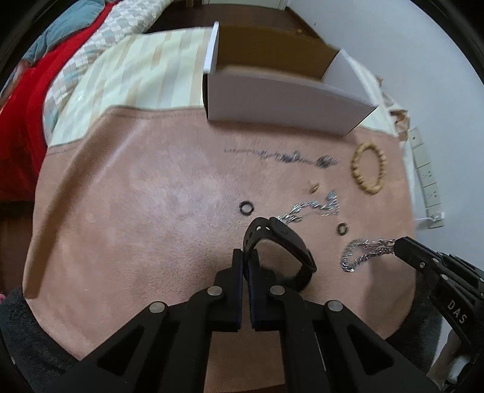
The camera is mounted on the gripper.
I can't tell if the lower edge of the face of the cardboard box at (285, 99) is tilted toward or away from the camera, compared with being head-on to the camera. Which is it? away
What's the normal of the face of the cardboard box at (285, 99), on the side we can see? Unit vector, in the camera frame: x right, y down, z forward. [0.03, 0.97, -0.24]
